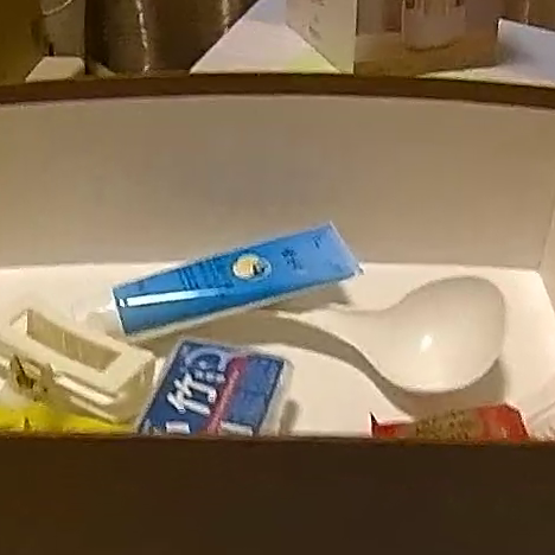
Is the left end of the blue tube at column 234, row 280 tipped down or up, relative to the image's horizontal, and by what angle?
Down by 17°
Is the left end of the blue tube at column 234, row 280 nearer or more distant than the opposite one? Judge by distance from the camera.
Nearer
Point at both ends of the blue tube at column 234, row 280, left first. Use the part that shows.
column 116, row 318 and column 353, row 244
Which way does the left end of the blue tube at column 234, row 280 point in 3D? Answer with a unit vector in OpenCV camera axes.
(-0.91, 0.29, -0.31)
